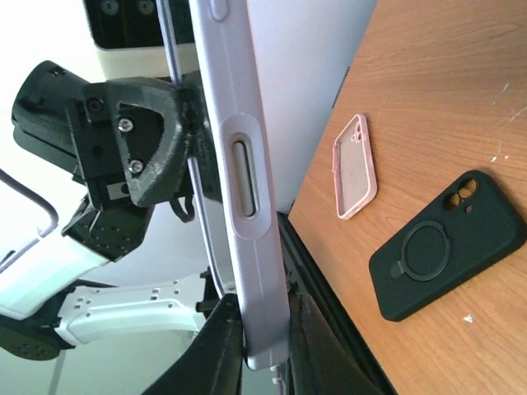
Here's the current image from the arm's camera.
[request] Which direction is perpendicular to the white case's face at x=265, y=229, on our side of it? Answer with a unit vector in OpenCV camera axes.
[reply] [0.17, 0.22, -0.96]
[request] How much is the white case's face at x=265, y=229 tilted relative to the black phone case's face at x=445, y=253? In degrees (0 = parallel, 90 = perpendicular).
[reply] 88°.
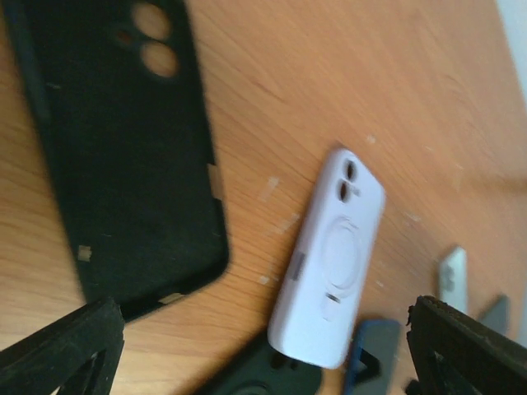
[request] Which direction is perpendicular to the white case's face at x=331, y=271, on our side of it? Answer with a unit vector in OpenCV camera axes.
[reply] [0.69, 0.00, -0.73]
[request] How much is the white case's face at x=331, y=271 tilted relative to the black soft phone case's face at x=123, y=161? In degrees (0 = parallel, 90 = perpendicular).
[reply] 6°.
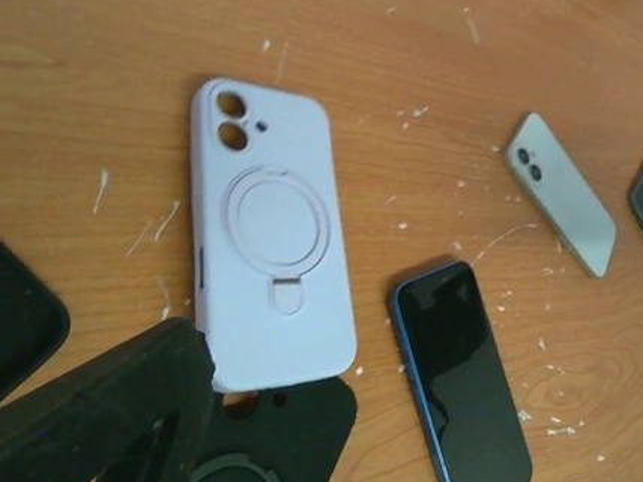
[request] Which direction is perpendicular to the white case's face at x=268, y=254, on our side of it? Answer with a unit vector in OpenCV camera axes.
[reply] [0.55, -0.29, -0.78]
